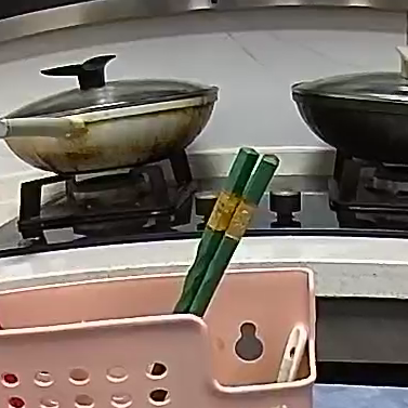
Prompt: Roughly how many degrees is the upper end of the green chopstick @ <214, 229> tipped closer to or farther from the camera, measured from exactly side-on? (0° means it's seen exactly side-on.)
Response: closer to the camera by 18 deg

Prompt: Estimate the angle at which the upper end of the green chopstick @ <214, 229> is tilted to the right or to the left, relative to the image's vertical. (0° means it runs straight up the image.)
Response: to the right by 23 deg

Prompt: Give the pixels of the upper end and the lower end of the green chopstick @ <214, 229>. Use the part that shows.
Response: <250, 147> and <179, 312>

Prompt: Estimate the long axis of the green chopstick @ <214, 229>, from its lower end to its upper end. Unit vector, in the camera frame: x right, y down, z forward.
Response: x=0.35, y=-0.89, z=-0.28

